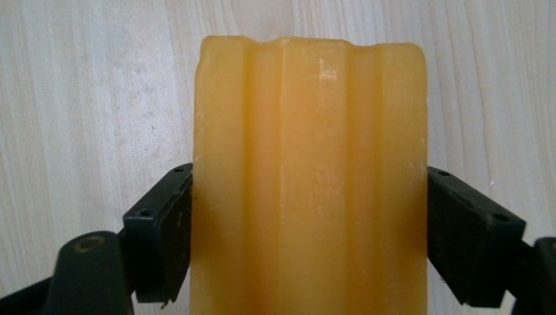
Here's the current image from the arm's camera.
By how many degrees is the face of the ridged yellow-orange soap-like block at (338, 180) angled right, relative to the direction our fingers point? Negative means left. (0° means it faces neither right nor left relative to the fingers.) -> 5
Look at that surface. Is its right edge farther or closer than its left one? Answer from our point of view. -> farther
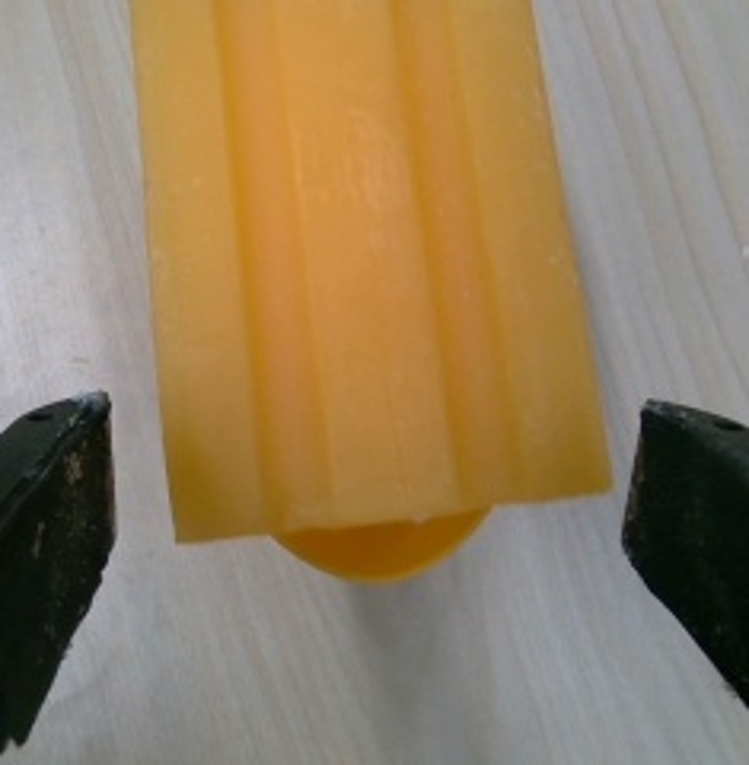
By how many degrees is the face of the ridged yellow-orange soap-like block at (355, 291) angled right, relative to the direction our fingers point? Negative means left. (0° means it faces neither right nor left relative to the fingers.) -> -1
